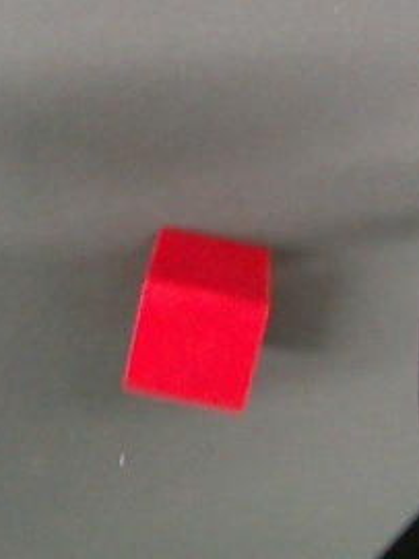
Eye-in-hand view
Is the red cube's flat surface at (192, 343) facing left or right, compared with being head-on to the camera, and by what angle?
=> Left by 5°
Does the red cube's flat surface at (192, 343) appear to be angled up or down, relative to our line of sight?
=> Down
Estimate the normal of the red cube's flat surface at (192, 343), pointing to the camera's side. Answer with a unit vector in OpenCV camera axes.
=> (-0.05, 0.46, -0.89)
